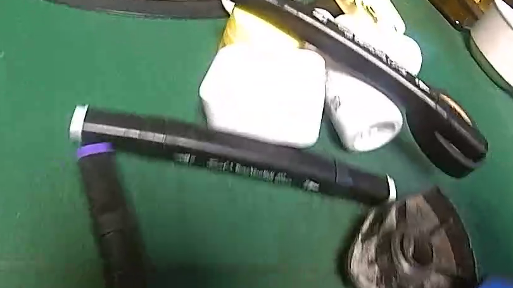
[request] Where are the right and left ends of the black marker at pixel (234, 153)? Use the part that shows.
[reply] (394, 198) and (71, 123)
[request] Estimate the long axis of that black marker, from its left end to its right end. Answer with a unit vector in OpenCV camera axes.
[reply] x=0.94, y=0.22, z=0.27
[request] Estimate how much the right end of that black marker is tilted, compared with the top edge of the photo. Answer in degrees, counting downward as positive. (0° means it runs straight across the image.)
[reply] 13
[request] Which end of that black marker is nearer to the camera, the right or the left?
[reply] the left end
